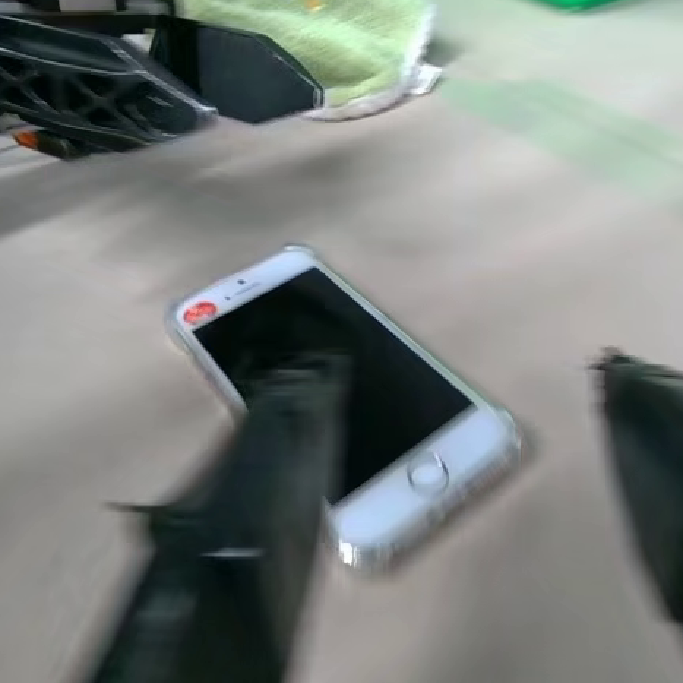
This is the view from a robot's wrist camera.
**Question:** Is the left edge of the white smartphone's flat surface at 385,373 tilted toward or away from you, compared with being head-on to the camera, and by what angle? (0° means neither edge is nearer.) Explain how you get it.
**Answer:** Normal (right, down, forward): [-0.18, -0.68, -0.71]
Result: 10° away

